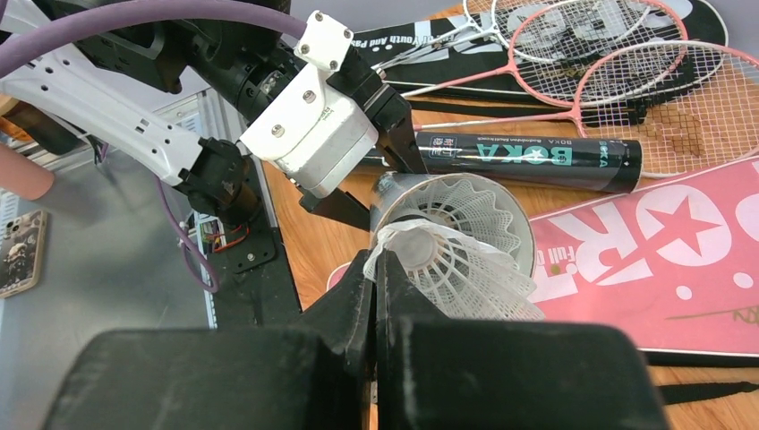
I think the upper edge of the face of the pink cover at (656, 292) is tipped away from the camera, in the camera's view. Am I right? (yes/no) yes
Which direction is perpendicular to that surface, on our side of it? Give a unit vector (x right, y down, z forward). (-0.16, -0.42, -0.89)
